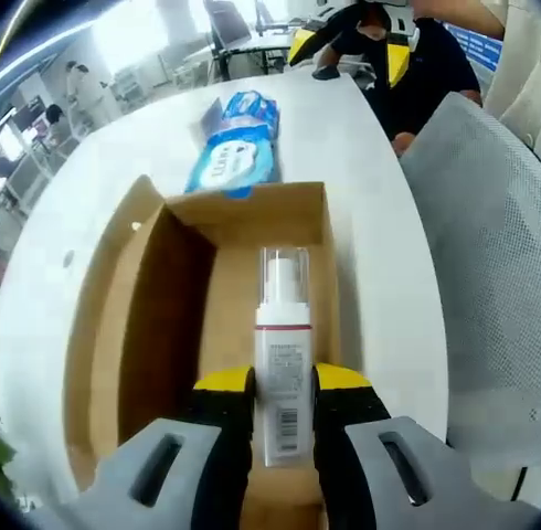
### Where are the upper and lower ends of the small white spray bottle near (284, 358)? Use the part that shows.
(284, 247) and (285, 466)

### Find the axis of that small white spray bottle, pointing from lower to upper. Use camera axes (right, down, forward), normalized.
x=0.01, y=-0.93, z=0.36

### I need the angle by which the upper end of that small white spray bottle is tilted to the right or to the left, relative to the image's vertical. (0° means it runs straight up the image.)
0°.

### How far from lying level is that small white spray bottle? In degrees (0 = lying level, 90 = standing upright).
6°.

